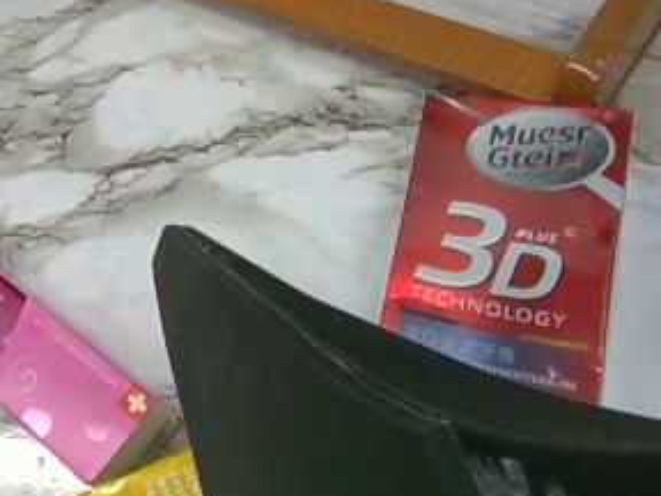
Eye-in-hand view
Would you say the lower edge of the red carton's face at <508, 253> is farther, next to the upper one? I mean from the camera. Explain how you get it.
Normal (right, down, forward): [-0.09, -0.34, -0.94]
Result: No.

